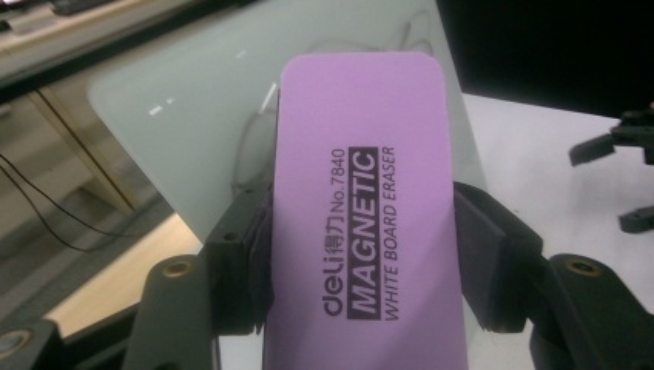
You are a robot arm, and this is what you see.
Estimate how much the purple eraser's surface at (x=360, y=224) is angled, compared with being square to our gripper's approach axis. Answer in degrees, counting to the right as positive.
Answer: -2
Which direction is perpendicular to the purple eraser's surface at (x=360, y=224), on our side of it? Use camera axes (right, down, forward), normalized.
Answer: x=-0.03, y=-0.19, z=-0.98
